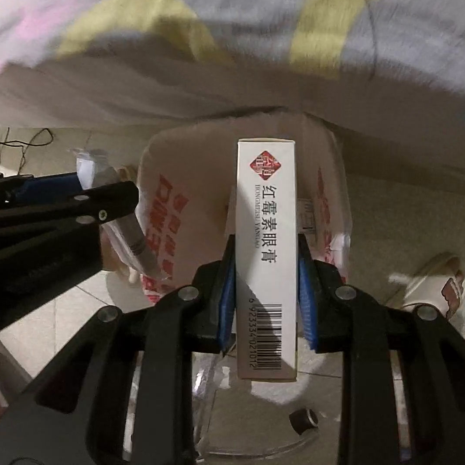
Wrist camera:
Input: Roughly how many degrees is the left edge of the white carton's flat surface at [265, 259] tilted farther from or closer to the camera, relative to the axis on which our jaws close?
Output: 0 degrees.
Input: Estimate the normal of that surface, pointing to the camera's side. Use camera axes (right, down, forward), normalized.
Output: x=-0.13, y=-0.05, z=-0.99
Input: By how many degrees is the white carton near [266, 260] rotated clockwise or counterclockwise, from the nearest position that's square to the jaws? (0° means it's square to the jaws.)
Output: 0 degrees.
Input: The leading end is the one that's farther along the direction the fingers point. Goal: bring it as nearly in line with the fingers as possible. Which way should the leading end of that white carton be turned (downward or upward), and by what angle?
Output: Turn it 61 degrees downward.
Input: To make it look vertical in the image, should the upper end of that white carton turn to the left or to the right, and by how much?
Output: 0 degrees.
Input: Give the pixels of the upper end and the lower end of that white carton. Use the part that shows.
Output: [266, 139] and [266, 380]
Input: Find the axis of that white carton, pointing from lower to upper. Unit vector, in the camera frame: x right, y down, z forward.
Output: x=0.02, y=-1.00, z=0.05
